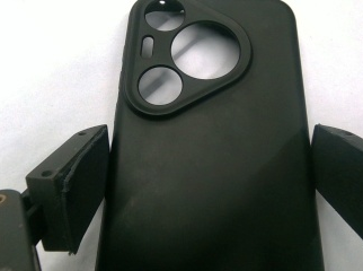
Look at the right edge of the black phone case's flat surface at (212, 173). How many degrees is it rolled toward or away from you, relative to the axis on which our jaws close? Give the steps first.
Normal (right, down, forward): [-0.03, -0.25, -0.97]
Line between the fingertips: [1.00, 0.00, -0.01]
Result: 1° toward me
